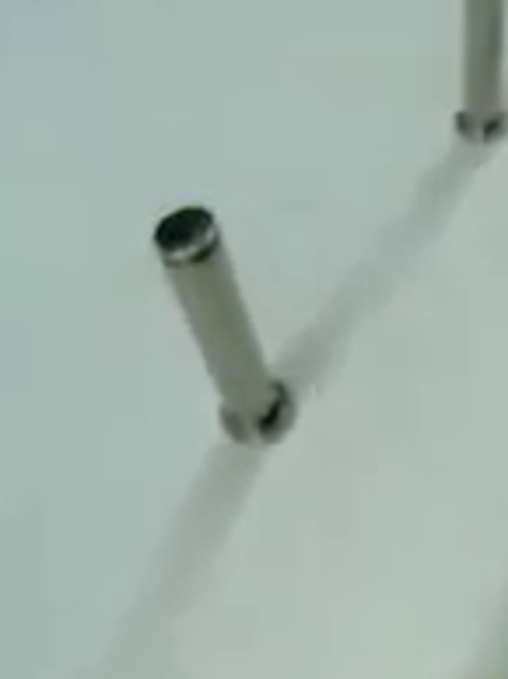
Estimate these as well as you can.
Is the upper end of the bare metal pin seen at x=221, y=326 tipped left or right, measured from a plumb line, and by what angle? 0 deg
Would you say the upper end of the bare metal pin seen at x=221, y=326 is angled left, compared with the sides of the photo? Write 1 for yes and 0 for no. 1
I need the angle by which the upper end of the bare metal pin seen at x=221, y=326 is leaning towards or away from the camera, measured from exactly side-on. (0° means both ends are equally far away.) 49 deg towards the camera
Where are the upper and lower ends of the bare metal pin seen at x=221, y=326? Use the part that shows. x=178, y=209 and x=270, y=441
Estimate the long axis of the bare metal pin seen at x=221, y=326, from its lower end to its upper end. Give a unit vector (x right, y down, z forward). x=-0.23, y=-0.61, z=-0.76
